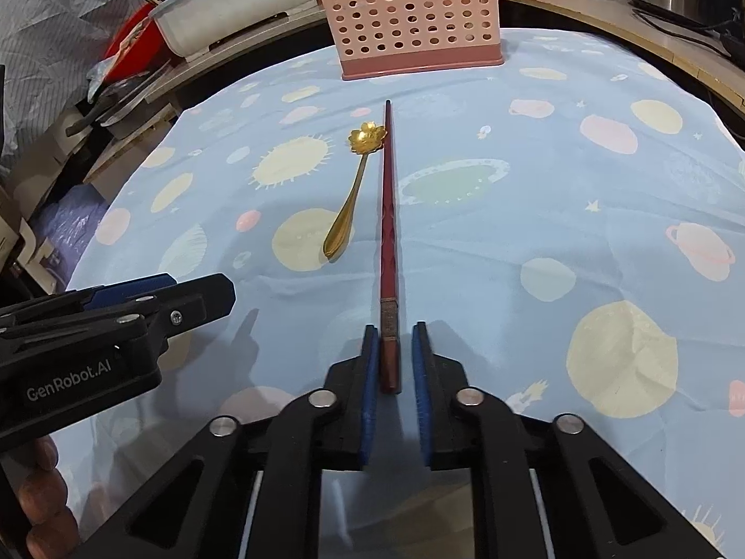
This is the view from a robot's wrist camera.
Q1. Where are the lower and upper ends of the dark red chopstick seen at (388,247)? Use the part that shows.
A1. (391,394) and (387,100)

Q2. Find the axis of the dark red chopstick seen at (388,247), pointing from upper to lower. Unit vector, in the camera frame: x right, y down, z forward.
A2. x=-0.02, y=0.81, z=-0.58

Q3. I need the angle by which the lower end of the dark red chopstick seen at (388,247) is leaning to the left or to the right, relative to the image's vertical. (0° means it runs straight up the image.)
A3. 1 degree to the right

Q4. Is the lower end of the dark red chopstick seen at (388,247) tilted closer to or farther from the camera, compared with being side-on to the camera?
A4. closer to the camera

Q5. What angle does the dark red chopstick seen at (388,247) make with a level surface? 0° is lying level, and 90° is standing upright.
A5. 1 degree

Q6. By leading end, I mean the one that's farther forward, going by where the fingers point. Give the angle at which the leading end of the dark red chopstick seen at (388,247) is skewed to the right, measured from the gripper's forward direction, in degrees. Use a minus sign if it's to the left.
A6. -2

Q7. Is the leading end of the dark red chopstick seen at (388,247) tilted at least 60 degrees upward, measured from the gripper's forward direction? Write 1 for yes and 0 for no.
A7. 0

